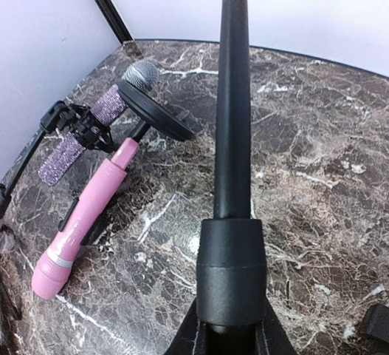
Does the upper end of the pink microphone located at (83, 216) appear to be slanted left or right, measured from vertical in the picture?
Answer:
right
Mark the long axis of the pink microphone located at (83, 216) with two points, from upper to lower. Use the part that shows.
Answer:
(135, 141) and (39, 296)
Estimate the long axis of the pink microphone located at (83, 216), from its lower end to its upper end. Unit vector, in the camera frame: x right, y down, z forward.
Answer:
[0.58, -0.81, 0.10]
